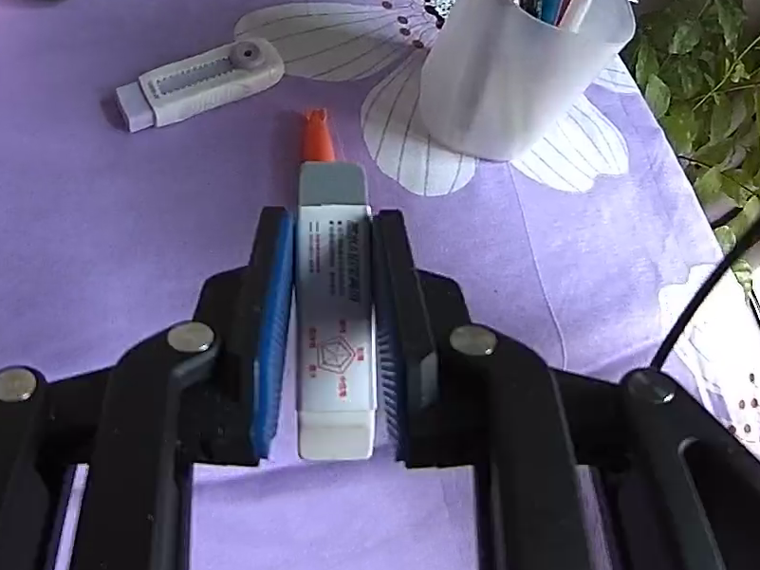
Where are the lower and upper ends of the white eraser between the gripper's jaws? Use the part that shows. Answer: [339, 461] and [331, 160]
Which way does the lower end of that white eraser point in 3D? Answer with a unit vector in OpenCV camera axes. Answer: x=0.05, y=0.99, z=-0.16
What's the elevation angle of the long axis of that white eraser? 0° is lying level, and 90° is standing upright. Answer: 8°.
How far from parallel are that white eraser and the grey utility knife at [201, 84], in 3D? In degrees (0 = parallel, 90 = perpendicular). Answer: 60°.
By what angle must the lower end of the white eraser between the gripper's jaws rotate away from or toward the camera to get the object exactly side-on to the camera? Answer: Turn it 7° away from the camera.
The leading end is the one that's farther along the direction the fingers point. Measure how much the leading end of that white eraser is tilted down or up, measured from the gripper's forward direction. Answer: 45° up.
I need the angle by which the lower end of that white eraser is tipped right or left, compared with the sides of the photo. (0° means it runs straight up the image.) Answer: 2° right.
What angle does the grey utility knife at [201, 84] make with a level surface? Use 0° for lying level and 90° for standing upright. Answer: 2°.
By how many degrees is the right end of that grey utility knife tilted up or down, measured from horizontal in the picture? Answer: 21° up.
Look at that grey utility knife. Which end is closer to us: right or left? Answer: Left.
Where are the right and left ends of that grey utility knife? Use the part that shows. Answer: [280, 54] and [122, 114]
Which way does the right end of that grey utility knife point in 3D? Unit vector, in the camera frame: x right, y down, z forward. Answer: x=0.80, y=-0.48, z=0.36
